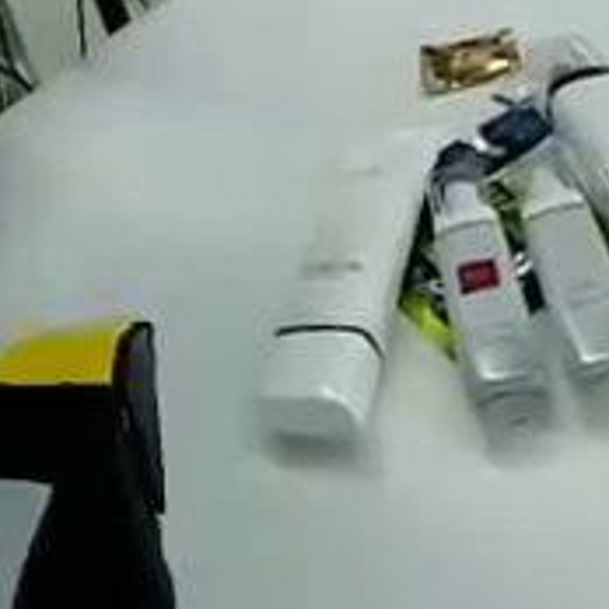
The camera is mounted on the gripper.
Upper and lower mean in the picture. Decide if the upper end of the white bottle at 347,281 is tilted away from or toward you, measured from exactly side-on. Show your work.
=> Ends: upper 398,120; lower 303,442
Axis, lower to upper (right, down, forward): (0.26, -0.69, 0.67)
Result: away from me
